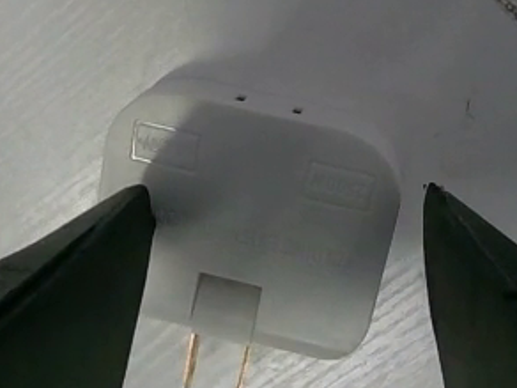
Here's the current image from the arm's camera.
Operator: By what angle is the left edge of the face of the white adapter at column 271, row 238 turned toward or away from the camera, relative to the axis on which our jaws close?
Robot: 3 degrees away from the camera.
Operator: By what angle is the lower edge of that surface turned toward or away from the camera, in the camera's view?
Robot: 21 degrees away from the camera.
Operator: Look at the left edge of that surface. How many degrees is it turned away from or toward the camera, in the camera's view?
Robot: 7 degrees away from the camera.
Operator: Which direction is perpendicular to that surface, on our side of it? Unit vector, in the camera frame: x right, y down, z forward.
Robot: [-0.14, 0.30, -0.94]
